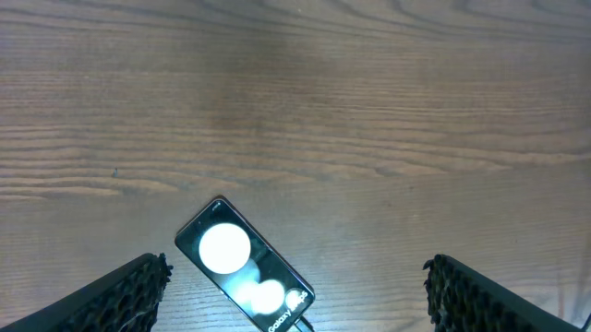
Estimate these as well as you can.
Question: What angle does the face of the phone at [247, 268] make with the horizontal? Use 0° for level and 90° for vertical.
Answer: 1 deg

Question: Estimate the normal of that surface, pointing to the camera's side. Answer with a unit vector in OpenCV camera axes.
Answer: (0.17, -0.11, -0.98)

